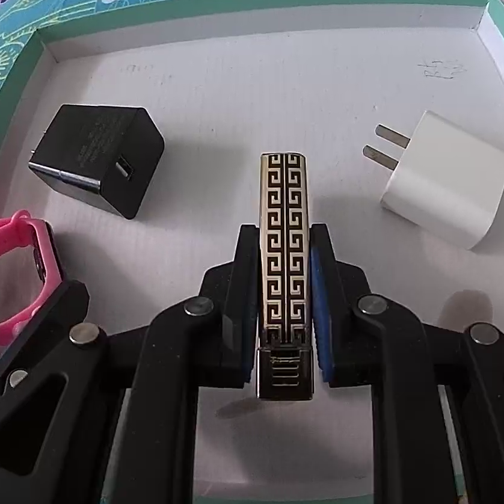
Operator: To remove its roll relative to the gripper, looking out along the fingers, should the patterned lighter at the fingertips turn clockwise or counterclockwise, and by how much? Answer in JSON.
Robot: {"turn": "none", "degrees": 0}
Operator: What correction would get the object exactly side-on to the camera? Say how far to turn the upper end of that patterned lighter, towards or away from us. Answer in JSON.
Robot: {"turn": "towards", "degrees": 7}
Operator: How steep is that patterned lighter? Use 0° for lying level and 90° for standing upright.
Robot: 5°
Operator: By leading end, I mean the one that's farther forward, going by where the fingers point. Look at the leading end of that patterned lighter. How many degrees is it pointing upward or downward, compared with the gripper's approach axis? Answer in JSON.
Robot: {"direction": "up", "degrees": 48}
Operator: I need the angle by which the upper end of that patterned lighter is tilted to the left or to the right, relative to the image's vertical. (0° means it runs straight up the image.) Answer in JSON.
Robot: {"direction": "left", "degrees": 1}
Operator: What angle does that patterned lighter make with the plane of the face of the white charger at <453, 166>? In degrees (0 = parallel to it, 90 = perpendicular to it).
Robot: 5°
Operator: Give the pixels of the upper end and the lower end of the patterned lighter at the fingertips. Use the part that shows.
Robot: <284, 152> and <286, 401>
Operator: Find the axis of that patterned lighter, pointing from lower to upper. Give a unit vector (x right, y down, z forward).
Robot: (0.02, -0.98, 0.18)
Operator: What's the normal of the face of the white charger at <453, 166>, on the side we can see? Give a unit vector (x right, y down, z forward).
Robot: (-0.16, -0.26, -0.95)
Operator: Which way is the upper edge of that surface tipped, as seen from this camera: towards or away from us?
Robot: away
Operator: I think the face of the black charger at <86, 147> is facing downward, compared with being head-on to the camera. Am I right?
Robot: nope
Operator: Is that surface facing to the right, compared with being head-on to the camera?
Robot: nope
